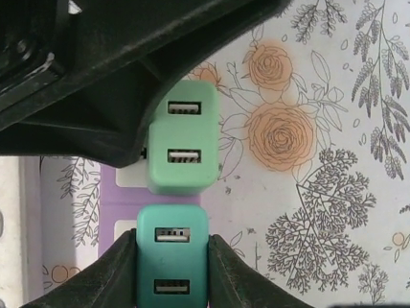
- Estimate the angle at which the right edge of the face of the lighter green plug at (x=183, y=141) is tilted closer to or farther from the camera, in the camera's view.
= farther by 2 degrees
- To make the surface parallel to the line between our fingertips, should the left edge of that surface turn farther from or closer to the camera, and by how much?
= turn it farther from the camera by 1 degree
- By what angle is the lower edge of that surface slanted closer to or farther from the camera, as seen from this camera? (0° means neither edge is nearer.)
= closer by 13 degrees
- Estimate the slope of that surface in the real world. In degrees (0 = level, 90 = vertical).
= 2 degrees
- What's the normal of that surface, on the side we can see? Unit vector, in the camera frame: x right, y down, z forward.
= (0.09, -0.19, -0.98)
